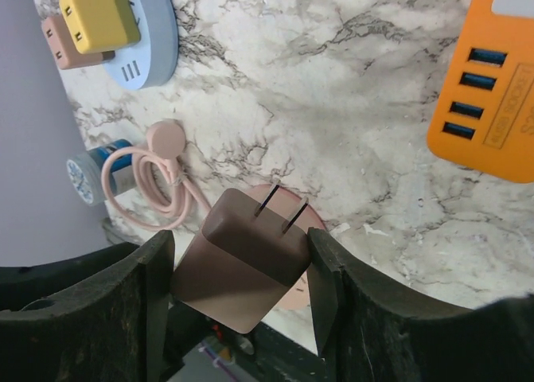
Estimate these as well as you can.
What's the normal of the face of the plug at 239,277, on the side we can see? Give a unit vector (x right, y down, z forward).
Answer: (-0.04, 0.35, -0.94)
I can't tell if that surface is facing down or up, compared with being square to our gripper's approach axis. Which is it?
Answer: up
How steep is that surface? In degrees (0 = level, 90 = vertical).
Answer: 39 deg
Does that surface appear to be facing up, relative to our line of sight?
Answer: no
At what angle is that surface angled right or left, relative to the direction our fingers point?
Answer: 5 deg left
